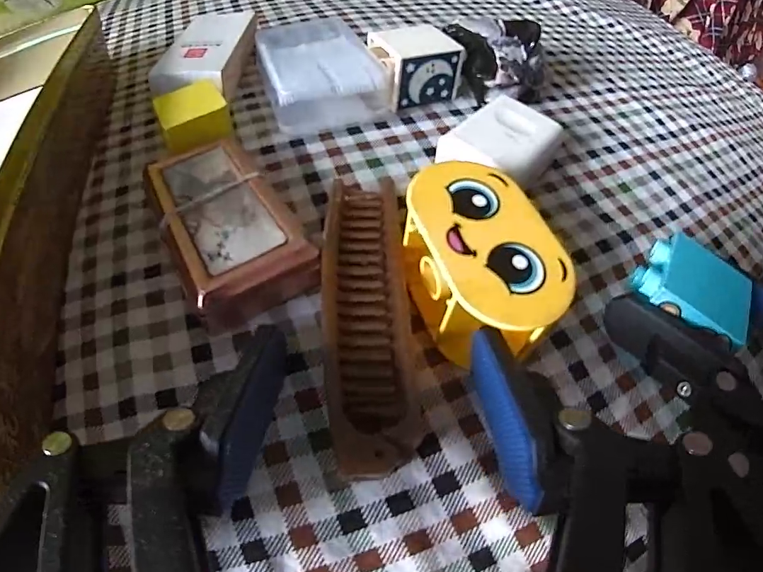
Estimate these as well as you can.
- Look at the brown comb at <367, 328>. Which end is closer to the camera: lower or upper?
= the lower end
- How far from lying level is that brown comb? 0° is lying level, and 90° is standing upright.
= 0°
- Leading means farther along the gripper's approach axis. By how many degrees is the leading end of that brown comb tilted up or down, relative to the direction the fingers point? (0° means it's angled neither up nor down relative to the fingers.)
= up by 35°
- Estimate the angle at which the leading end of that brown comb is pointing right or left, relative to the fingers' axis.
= left by 6°
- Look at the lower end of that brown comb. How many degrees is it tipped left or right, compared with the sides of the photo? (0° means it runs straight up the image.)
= right by 5°
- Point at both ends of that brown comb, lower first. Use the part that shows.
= <381, 477> and <354, 179>
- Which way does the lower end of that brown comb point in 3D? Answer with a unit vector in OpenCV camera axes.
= x=0.10, y=0.85, z=-0.52
